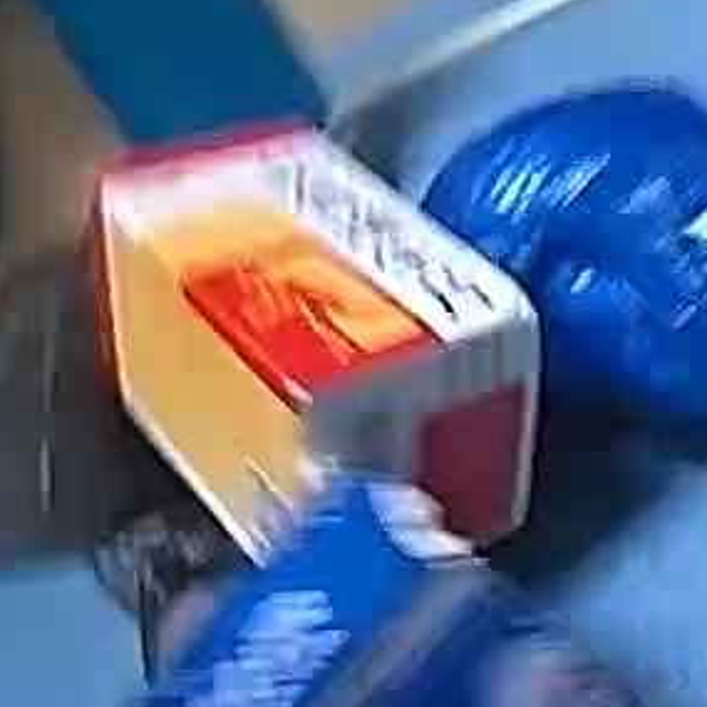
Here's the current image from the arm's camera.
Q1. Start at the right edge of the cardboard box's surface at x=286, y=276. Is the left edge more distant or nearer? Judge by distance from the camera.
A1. More distant

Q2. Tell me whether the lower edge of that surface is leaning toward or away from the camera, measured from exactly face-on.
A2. Toward

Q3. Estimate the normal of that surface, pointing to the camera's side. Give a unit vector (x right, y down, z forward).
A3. x=-0.11, y=-0.86, z=-0.49

